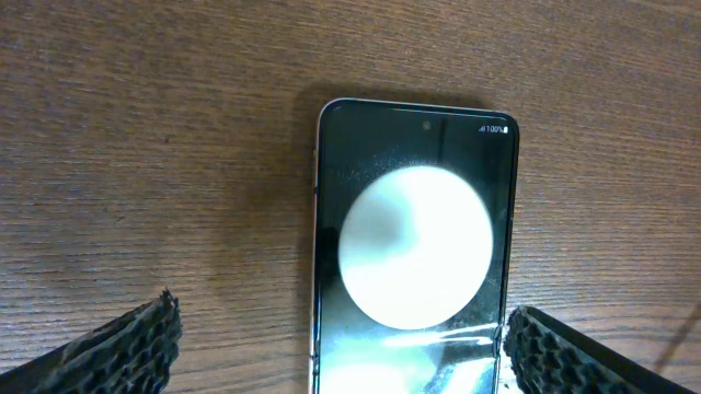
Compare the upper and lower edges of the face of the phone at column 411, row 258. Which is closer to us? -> upper
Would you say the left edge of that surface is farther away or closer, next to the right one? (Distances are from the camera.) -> closer
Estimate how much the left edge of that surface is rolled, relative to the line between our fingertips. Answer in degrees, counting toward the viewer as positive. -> 13
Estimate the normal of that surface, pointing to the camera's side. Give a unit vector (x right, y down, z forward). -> x=0.22, y=0.11, z=-0.97
